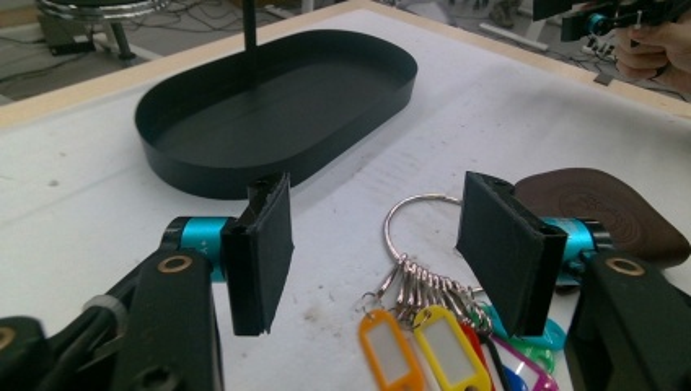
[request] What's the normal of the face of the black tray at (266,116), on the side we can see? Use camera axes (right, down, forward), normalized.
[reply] (0.12, -0.71, -0.69)
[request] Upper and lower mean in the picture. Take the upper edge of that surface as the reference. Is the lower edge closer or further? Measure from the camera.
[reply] Closer
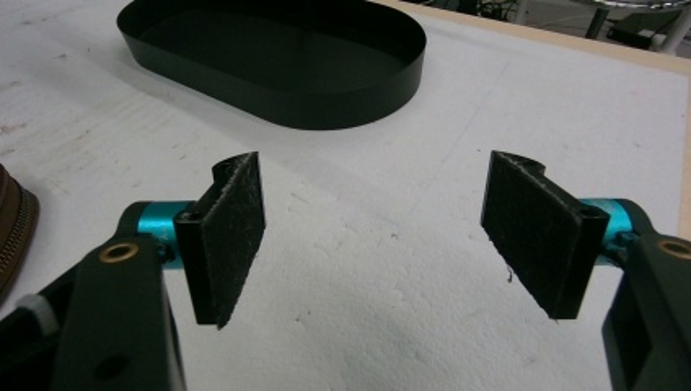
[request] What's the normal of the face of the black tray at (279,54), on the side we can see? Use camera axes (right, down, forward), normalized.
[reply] (-0.04, -0.65, -0.75)
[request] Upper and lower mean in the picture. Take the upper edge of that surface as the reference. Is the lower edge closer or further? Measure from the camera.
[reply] Closer
